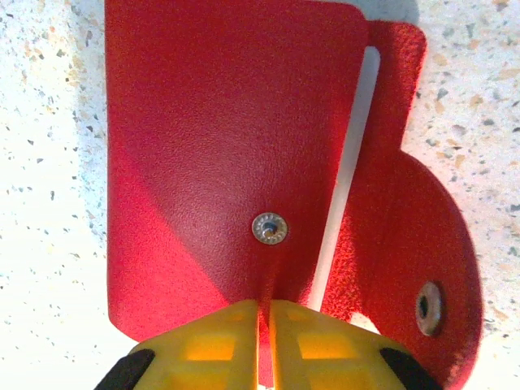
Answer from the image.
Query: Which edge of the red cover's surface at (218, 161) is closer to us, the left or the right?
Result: right
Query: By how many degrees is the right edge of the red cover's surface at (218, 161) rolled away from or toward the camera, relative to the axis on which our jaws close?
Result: toward by 16 degrees
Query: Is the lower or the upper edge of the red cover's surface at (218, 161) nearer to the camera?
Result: upper
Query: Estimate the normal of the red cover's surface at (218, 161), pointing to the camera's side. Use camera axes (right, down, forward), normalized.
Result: x=-0.28, y=0.27, z=-0.92
